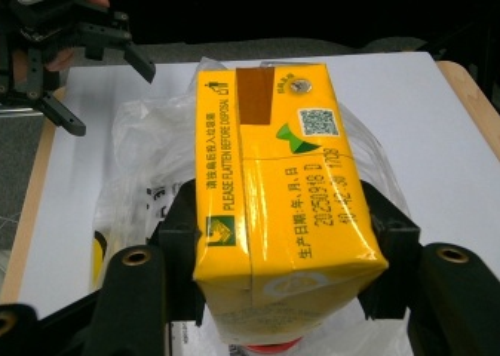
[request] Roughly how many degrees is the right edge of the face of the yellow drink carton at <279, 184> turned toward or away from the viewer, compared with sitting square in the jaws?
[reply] toward the viewer by 2°
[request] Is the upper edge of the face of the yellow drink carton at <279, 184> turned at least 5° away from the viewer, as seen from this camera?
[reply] yes
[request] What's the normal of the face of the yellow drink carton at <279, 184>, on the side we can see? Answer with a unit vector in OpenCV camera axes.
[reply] (-0.01, -0.48, -0.88)
